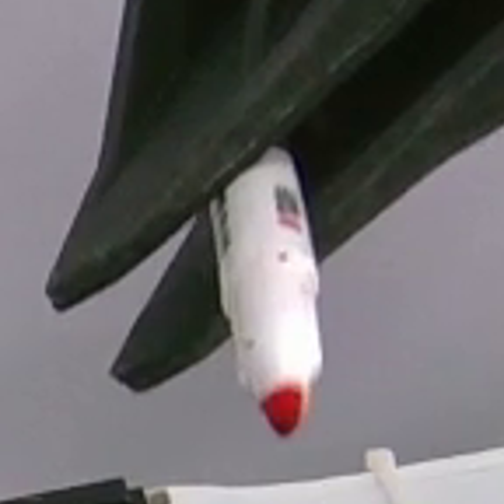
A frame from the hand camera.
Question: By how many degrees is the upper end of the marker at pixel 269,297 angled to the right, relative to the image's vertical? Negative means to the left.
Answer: -7

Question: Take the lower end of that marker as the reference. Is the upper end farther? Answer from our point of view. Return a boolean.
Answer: True

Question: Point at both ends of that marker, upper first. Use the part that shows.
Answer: 251,155 and 287,435

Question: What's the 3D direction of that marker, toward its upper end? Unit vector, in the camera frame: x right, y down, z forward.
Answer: (-0.08, -0.41, 0.91)

